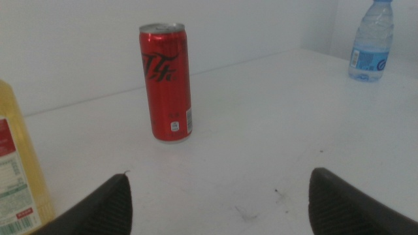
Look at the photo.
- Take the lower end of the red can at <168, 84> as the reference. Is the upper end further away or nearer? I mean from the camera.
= nearer
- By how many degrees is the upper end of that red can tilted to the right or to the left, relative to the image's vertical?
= 5° left
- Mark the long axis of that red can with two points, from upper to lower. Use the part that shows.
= <163, 23> and <174, 141>
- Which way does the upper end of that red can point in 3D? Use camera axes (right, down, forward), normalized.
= [-0.02, -0.87, -0.49]
